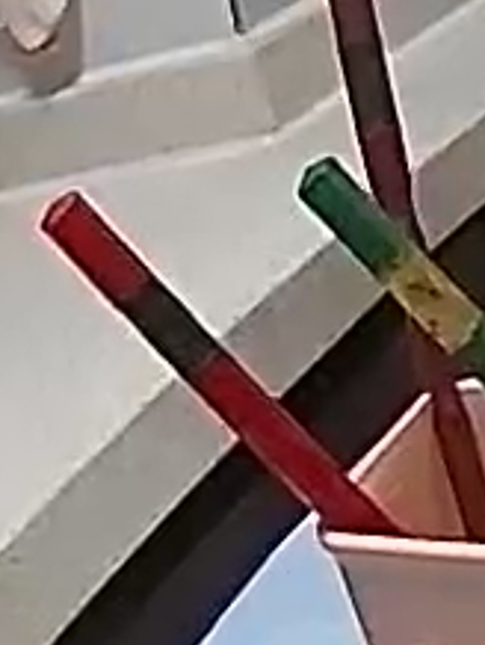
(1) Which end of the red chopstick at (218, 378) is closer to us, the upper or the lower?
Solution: Upper
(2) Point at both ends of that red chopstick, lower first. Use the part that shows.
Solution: (390, 552) and (52, 201)
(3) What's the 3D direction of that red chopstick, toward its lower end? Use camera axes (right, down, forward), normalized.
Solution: x=0.66, y=0.67, z=0.35
